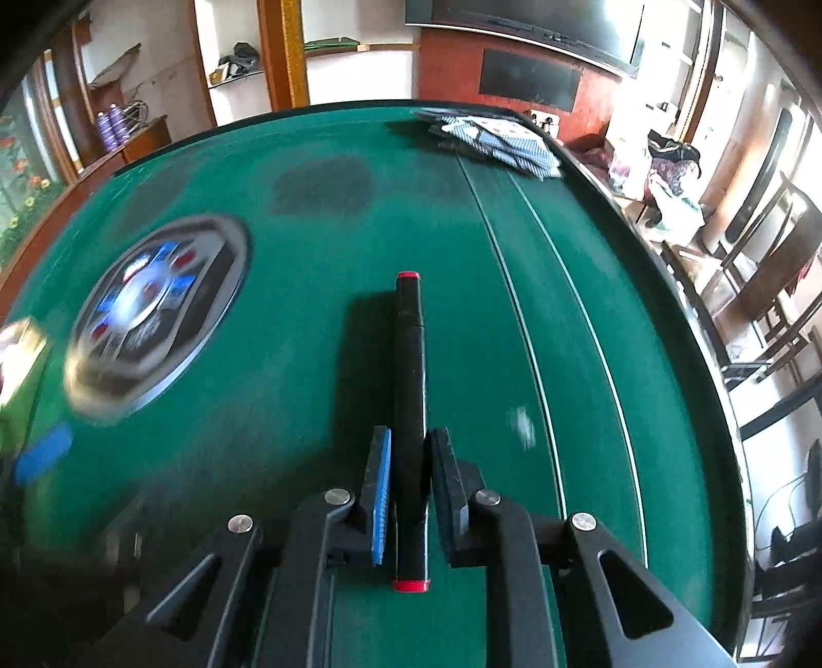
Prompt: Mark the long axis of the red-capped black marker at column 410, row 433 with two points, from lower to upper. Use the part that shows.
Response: column 413, row 592 and column 405, row 271

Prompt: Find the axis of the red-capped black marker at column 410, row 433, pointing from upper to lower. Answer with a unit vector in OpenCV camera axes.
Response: x=0.03, y=0.78, z=-0.63

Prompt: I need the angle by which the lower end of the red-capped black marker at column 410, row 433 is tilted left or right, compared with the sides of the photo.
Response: 1 degree right

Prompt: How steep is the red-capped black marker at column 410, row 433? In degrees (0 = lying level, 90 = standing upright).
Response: 4 degrees

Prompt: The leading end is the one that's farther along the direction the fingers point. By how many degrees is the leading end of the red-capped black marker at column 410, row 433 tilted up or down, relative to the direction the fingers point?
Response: 40 degrees up

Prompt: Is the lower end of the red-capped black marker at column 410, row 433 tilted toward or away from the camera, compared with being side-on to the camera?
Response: toward

